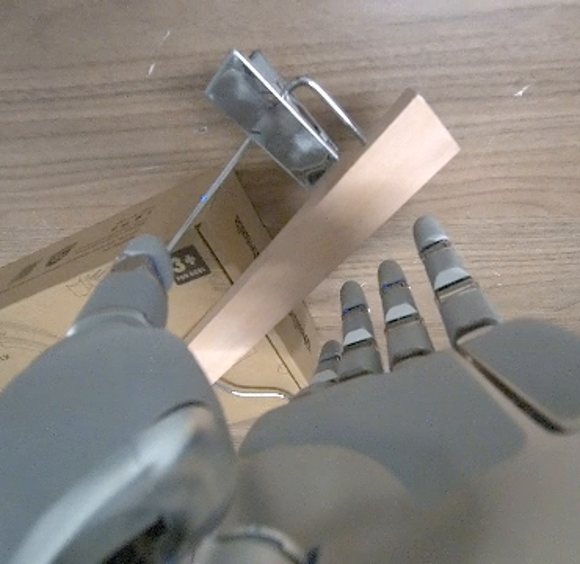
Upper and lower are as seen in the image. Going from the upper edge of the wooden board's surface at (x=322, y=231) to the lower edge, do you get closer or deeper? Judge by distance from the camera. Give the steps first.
Normal (right, down, forward): [-0.03, 0.58, -0.81]
Result: Deeper
